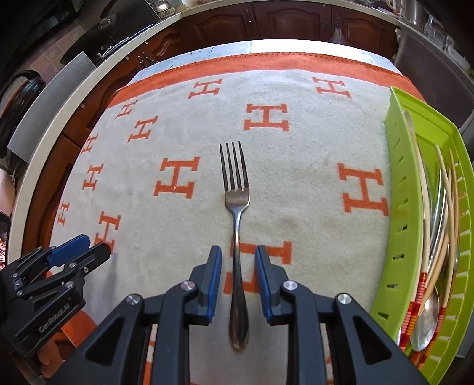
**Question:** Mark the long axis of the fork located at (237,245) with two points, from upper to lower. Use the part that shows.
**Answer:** (237,141) and (237,349)

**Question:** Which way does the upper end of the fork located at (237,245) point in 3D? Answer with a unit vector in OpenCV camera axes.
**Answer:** x=0.00, y=-0.90, z=0.43

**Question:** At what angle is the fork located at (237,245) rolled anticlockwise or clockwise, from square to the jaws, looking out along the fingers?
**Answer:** 0 degrees

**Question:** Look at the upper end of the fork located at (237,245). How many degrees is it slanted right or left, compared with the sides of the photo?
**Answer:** 0 degrees

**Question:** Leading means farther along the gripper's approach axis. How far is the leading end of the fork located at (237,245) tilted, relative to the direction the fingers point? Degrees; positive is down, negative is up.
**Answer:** -54

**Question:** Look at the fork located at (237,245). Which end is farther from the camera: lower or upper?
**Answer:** upper

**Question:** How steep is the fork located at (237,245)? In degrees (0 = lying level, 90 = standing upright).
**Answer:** 1 degree

